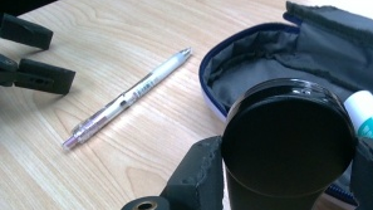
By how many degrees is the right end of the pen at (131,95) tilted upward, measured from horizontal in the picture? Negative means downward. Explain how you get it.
Ends: right (191,49); left (63,148)
Result: 38
